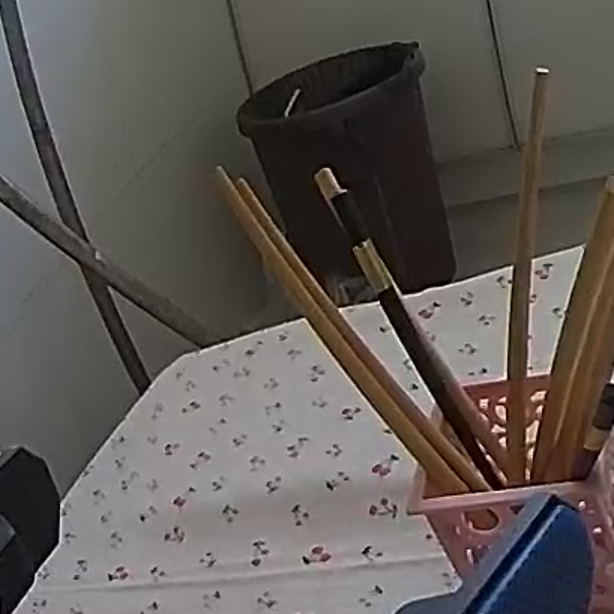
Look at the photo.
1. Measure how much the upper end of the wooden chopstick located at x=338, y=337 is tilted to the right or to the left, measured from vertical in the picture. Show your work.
Ends: upper x=220, y=168; lower x=471, y=496
Result: 37° to the left
